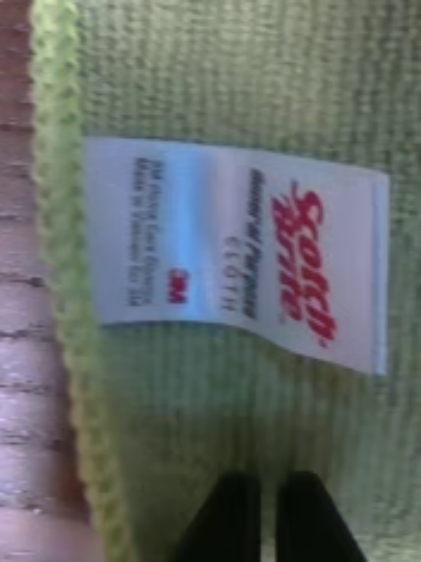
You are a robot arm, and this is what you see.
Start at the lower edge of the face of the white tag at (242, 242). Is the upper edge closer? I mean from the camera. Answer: Yes.
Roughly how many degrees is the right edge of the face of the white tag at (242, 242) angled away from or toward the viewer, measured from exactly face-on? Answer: 1° toward.
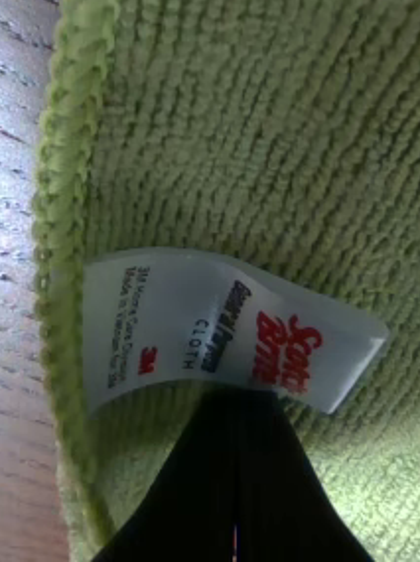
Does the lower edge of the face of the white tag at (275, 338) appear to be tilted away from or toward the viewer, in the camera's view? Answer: Away.
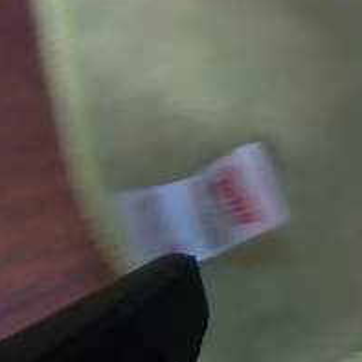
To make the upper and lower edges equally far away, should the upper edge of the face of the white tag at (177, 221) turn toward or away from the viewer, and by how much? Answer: Turn it 5° toward the viewer.
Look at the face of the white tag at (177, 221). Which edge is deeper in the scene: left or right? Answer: Left.
